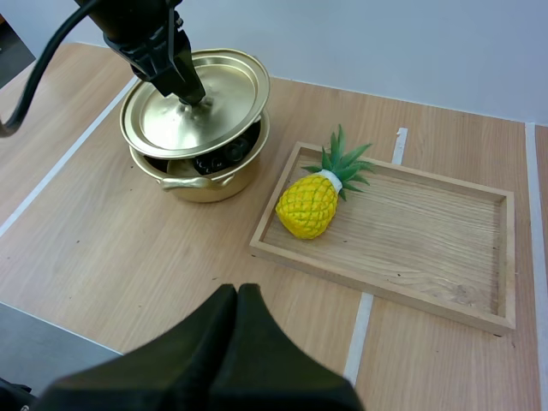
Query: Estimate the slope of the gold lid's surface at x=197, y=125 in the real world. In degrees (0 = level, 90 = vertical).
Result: 4°.
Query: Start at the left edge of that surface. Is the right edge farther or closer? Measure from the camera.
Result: Closer.
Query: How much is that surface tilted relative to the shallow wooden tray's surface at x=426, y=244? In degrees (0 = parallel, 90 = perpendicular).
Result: 4°.
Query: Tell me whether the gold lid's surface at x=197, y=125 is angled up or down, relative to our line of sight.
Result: Up.
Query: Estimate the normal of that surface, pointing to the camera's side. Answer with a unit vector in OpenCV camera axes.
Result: x=-0.12, y=-0.51, z=-0.85
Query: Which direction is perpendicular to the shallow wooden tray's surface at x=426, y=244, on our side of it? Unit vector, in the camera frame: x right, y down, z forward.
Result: x=-0.07, y=-0.54, z=-0.84
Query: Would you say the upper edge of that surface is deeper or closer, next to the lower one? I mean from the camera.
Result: Deeper.
